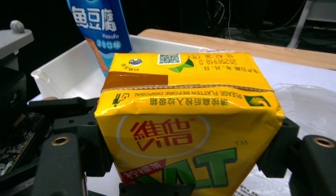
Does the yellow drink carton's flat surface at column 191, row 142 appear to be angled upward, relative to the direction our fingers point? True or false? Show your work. Normal (right, down, forward): (-0.02, 0.59, -0.81)
Fingers: (-0.03, -0.31, 0.95)
Result: false
